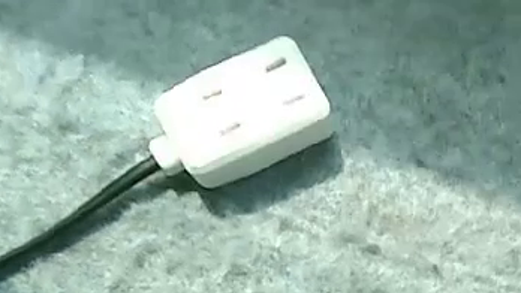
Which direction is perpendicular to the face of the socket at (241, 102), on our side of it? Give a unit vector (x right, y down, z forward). x=-0.17, y=-0.35, z=-0.92
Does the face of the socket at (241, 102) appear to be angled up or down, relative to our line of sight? Up
